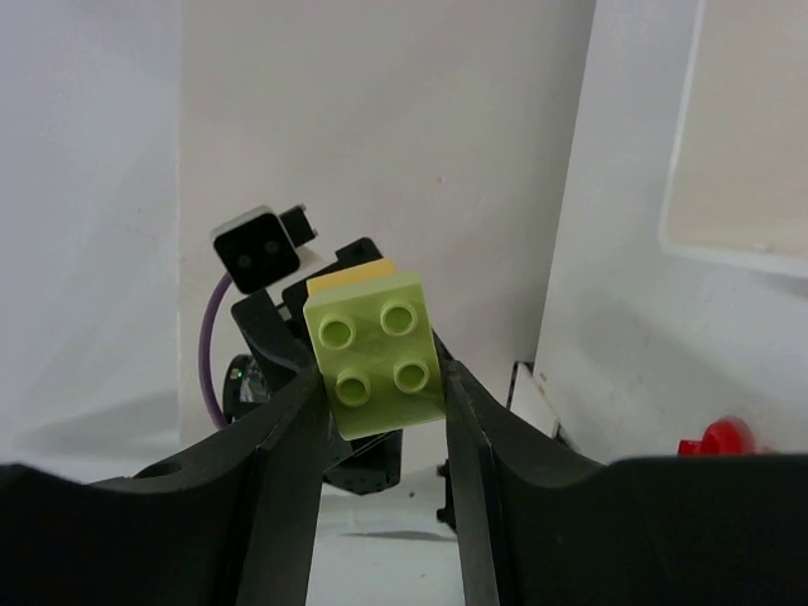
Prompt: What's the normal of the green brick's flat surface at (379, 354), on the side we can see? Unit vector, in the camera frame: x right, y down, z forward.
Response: (0.00, 0.19, -0.98)

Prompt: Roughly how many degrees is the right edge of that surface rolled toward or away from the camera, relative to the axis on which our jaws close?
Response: 0°

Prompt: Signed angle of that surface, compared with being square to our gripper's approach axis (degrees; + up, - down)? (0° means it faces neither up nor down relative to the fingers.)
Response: 39

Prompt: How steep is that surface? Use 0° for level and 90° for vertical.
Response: 89°

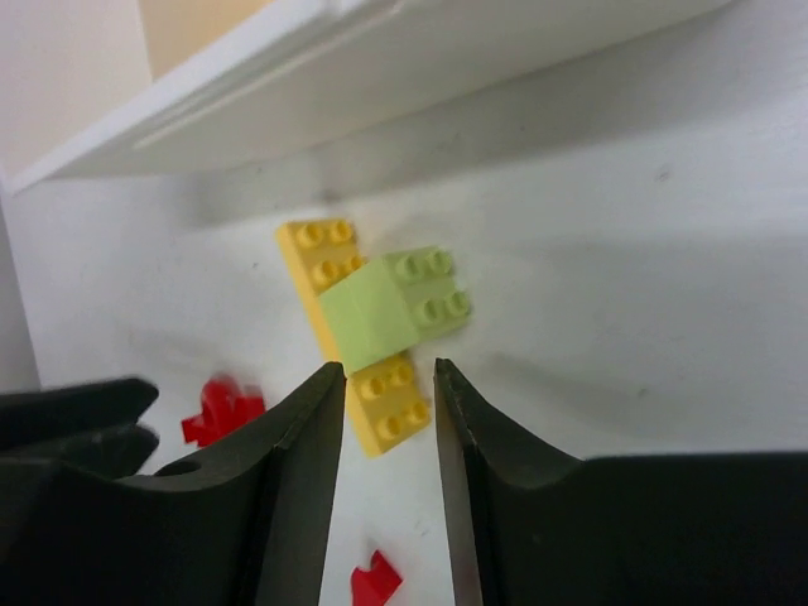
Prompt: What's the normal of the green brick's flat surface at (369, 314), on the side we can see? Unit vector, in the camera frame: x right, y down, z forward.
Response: (-0.62, 0.19, -0.76)

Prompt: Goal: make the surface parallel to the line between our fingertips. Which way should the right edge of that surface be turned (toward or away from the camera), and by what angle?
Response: turn it away from the camera by 38°

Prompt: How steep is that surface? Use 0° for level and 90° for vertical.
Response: 1°

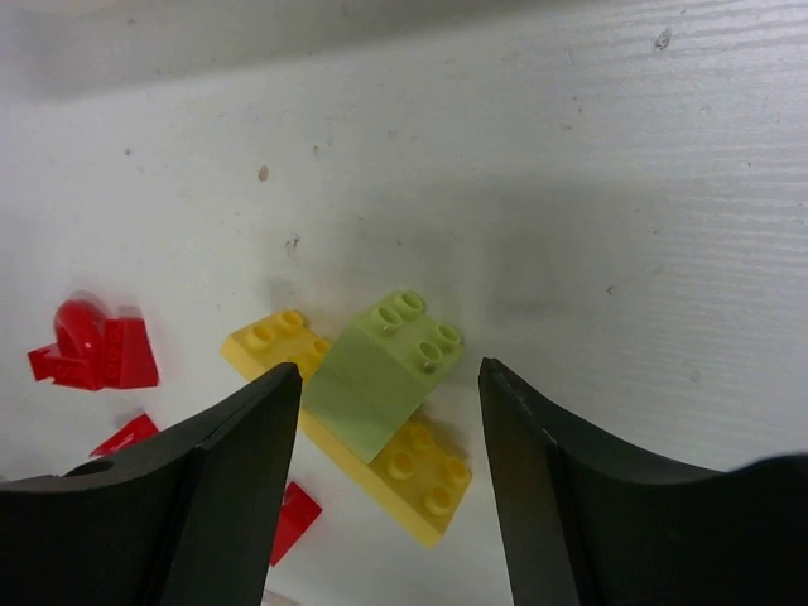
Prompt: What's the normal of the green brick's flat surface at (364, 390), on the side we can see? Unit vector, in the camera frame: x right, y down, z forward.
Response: (-0.31, 0.23, -0.92)

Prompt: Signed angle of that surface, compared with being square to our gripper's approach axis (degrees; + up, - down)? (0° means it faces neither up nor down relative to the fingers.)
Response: 36

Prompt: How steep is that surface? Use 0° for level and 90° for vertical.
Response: 7°

